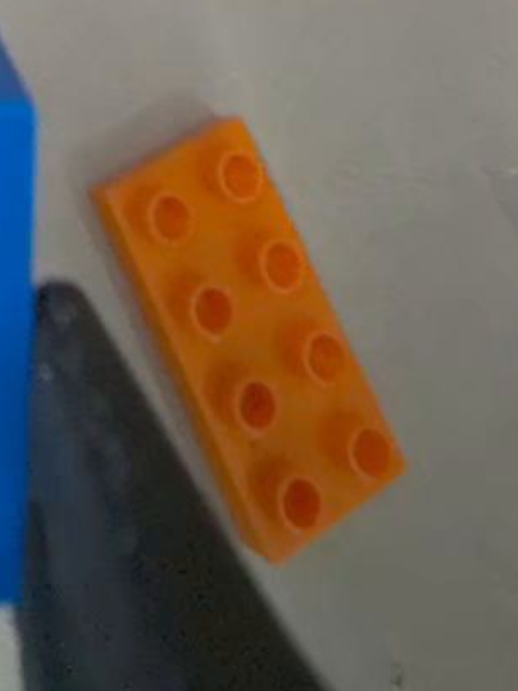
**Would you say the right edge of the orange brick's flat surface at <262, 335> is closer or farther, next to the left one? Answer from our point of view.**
Farther

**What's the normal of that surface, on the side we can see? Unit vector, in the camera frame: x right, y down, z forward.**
(0.47, 0.10, -0.88)

